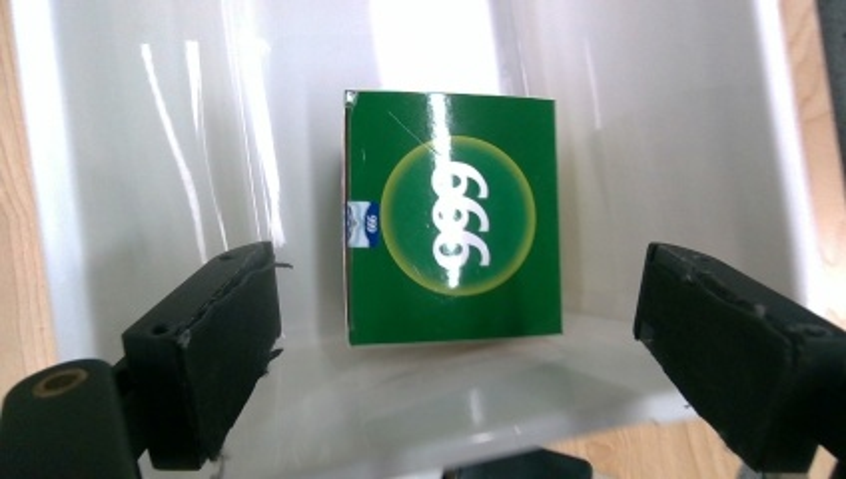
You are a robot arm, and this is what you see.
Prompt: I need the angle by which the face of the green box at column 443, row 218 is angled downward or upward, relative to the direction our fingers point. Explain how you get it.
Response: Normal (right, down, forward): [0.15, -0.03, -0.99]
Fingers: [-0.01, -0.30, 0.96]
Result: 19° upward

